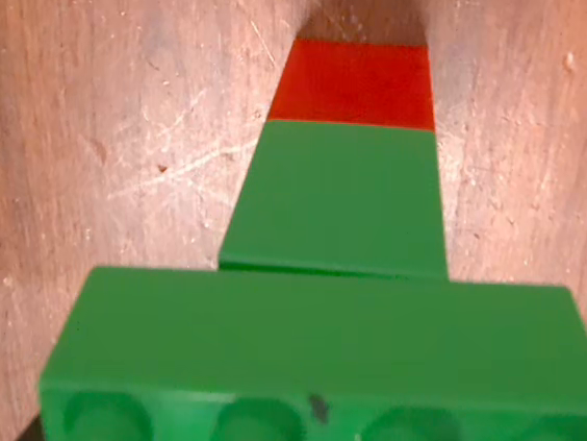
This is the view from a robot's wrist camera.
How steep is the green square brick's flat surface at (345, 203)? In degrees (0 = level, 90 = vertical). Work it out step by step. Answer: Normal (right, down, forward): x=0.02, y=-0.80, z=-0.60
Up: x=-0.15, y=0.56, z=-0.81
Result: 88 degrees
